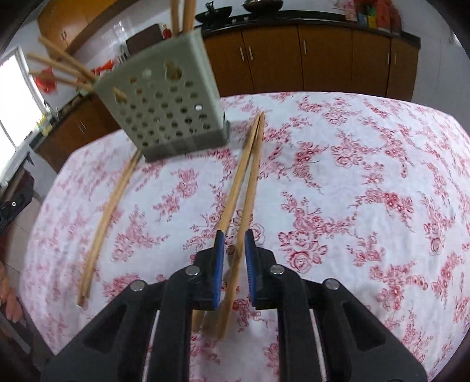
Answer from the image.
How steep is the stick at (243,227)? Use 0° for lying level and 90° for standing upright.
0°.
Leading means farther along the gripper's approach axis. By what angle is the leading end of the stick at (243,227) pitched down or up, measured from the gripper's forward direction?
Up by 42°.
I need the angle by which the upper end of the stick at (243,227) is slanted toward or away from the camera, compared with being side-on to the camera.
Away from the camera by 36°.
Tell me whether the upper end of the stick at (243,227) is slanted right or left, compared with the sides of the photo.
Right.
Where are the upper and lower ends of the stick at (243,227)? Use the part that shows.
(264,113) and (219,338)
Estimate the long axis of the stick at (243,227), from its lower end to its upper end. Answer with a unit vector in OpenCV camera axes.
[0.20, -0.81, 0.55]
